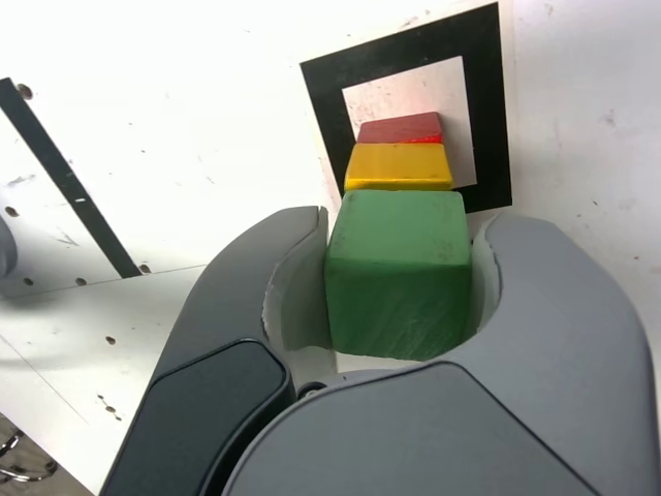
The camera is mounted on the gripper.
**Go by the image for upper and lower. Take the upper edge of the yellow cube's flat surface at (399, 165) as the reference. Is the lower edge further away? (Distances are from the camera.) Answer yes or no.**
No

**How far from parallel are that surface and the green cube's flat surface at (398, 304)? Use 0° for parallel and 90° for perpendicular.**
83 deg

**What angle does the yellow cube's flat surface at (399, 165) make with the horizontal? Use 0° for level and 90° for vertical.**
87 deg

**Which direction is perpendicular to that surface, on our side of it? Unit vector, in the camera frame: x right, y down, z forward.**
[-0.09, -0.81, -0.58]

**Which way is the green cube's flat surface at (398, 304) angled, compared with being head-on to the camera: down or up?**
Down

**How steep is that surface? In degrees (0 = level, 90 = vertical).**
5 deg

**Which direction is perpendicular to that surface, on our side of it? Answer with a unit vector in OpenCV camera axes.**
[-0.13, 0.48, -0.87]

